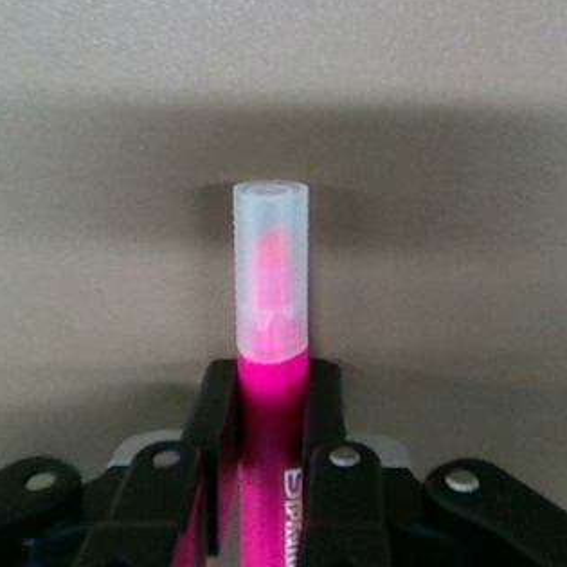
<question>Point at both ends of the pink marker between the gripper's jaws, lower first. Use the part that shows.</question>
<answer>[270, 566] and [271, 182]</answer>
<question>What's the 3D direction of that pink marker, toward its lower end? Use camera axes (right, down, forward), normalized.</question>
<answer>x=0.00, y=0.93, z=0.36</answer>
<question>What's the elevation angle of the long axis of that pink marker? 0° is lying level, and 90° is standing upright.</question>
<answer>0°</answer>
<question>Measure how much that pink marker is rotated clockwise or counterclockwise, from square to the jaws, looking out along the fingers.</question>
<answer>2° clockwise</answer>
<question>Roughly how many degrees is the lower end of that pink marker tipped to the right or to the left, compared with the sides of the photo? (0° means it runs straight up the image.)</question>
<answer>0°</answer>
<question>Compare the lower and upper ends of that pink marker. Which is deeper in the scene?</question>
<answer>the lower end</answer>
